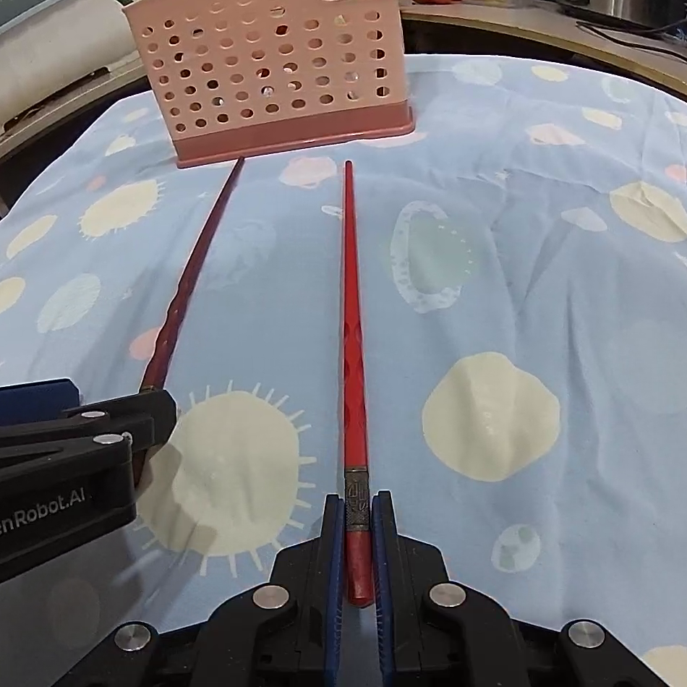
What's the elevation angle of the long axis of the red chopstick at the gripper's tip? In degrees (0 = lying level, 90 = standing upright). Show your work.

Ends: lower (360, 607); upper (347, 161)
Axis, upper to lower (right, down, forward): x=0.01, y=0.73, z=-0.68
Up: x=-0.18, y=-0.64, z=-0.75
Result: 2°

